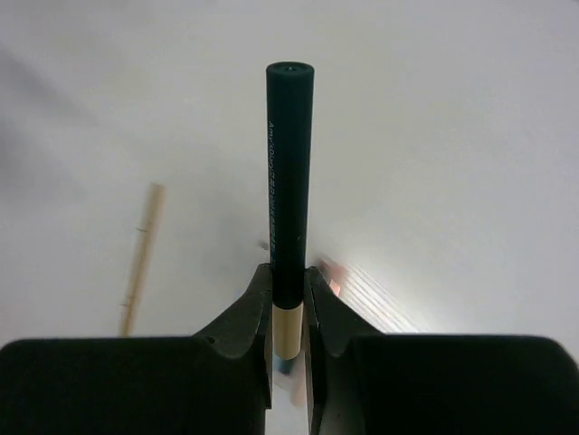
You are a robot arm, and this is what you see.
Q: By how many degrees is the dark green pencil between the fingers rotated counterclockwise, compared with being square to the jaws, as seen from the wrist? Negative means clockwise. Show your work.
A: Ends: upper (289, 62); lower (288, 362)
Axis, lower to upper (right, down, forward): (0.00, -0.82, -0.57)
Fingers: (0.00, -0.75, 0.67)
Result: -1
